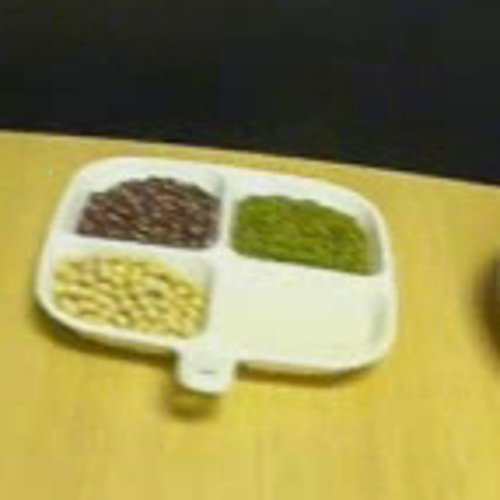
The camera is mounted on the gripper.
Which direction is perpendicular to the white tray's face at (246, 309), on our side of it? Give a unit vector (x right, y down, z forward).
x=0.10, y=-0.84, z=-0.53
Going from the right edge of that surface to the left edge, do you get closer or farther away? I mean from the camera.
closer
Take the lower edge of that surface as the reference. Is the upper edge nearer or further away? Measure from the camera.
further away
